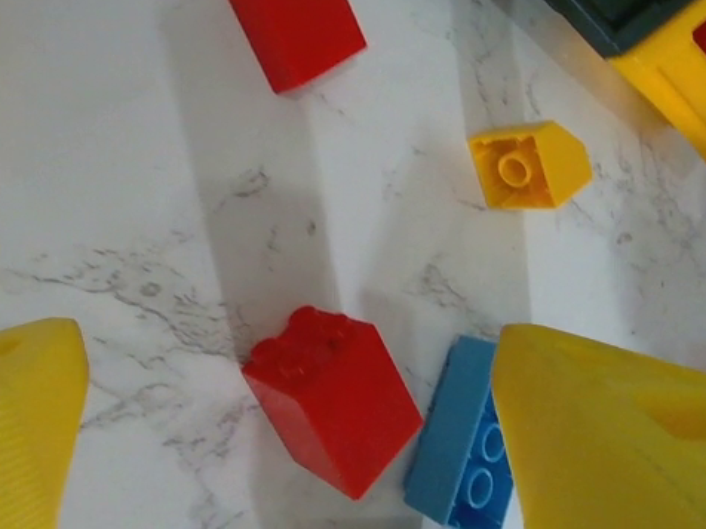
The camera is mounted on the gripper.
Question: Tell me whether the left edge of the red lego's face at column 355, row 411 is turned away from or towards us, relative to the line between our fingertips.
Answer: towards

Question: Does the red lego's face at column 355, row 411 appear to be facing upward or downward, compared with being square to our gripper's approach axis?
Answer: up

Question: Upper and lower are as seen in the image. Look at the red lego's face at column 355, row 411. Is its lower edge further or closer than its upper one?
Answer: further

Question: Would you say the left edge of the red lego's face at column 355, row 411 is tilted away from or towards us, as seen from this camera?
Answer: towards

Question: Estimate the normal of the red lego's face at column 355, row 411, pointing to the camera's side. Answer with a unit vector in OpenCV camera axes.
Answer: (0.64, 0.09, -0.77)

